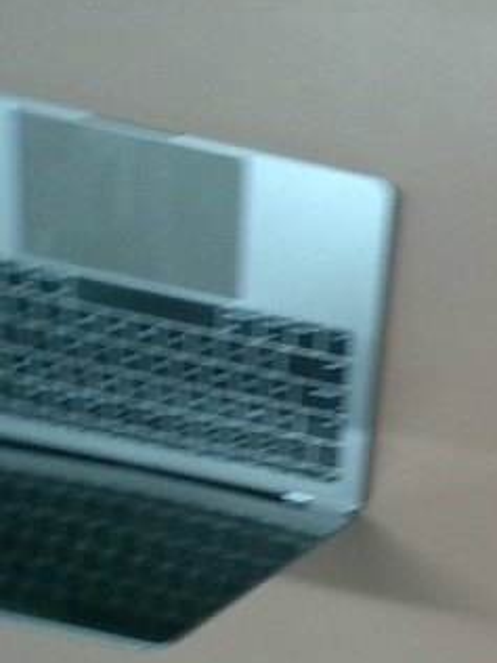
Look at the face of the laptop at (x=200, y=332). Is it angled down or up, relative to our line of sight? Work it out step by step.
Normal (right, down, forward): [-0.48, 0.14, -0.87]
Result: Down.
